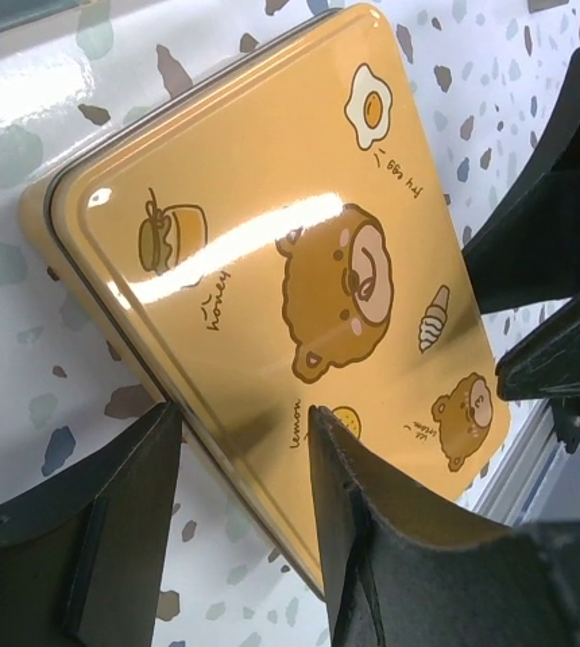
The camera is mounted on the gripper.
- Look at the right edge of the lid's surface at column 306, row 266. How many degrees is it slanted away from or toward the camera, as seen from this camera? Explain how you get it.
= Normal (right, down, forward): [0.63, 0.14, -0.77]
Result: 41° away from the camera.
